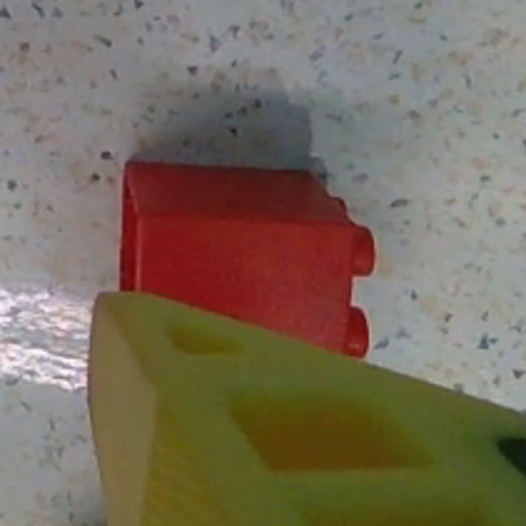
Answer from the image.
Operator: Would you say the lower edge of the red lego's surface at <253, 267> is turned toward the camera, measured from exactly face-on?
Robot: No
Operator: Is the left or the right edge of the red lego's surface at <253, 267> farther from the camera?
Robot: Right
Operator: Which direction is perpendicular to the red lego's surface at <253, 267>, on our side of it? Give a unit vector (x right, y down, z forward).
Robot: x=0.20, y=0.35, z=-0.92
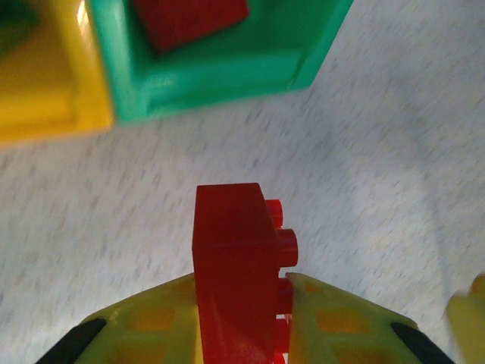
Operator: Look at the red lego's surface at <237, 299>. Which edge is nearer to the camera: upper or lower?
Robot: Upper
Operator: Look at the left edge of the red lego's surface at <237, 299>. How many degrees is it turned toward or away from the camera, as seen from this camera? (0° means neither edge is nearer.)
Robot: Toward by 9 degrees
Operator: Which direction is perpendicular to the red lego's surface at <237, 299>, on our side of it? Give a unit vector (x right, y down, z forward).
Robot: x=0.13, y=0.38, z=-0.92
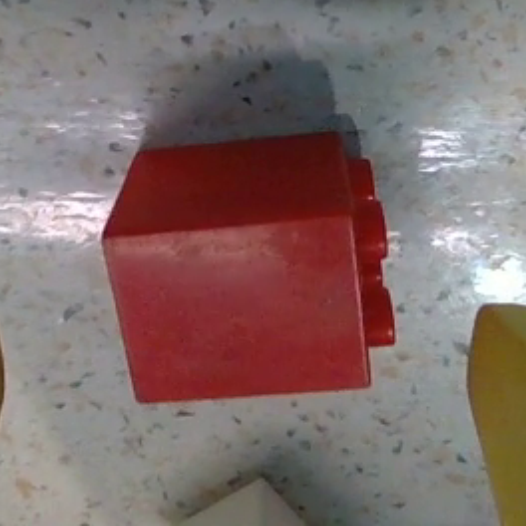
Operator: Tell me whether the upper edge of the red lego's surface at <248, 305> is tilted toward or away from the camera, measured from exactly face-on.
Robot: Toward
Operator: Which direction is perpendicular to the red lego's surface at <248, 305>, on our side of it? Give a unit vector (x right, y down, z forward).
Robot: x=-0.02, y=0.51, z=-0.86
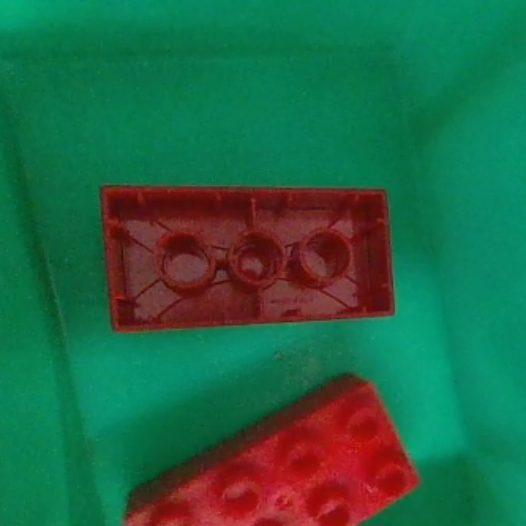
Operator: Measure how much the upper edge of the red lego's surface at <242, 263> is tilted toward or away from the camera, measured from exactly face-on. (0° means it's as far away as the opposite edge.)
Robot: Away by 1 degree
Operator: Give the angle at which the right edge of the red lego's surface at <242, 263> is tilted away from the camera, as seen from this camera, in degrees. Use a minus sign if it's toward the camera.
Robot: 2
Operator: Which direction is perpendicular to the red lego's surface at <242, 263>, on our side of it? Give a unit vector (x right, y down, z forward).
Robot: x=0.06, y=-0.02, z=-1.00
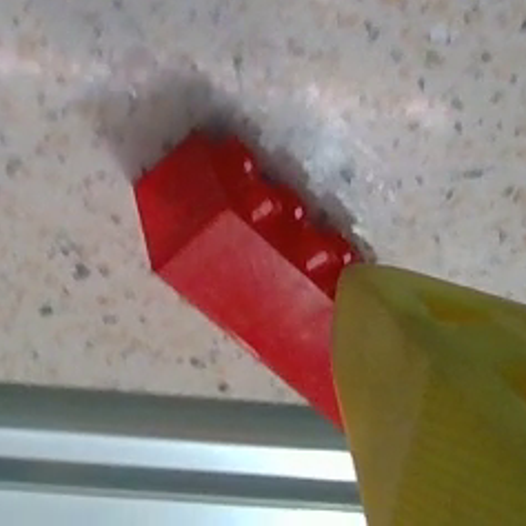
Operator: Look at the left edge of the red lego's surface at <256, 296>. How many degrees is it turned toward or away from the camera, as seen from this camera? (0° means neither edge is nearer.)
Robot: Toward by 15 degrees
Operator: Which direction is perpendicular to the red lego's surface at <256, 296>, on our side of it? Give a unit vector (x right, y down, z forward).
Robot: x=0.21, y=0.60, z=-0.77
